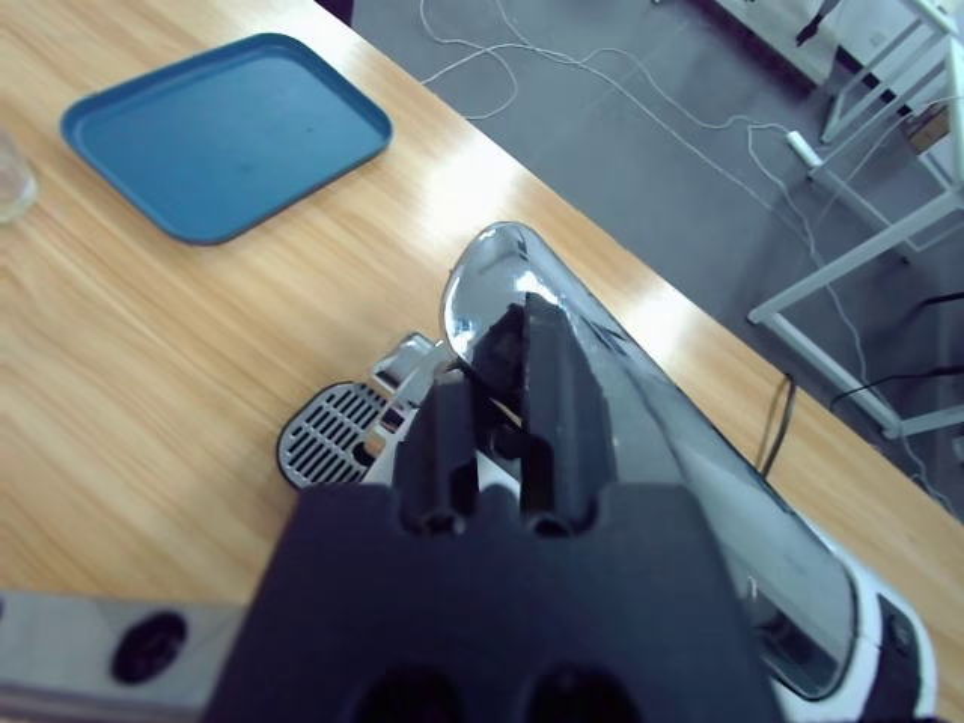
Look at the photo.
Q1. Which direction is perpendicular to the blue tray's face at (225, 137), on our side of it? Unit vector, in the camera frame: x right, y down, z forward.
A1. x=0.30, y=-0.41, z=-0.86

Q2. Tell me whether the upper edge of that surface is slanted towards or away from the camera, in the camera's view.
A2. Away.

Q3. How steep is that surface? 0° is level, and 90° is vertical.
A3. 0°.

